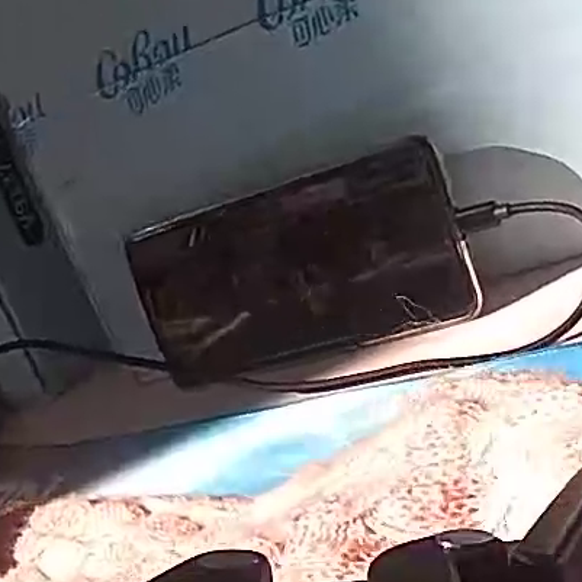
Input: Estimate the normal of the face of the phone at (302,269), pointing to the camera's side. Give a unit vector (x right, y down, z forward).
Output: x=-0.47, y=0.25, z=-0.84
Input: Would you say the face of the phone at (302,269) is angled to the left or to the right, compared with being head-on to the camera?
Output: to the left
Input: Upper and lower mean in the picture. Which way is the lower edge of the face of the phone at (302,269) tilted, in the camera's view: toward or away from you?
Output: away from me
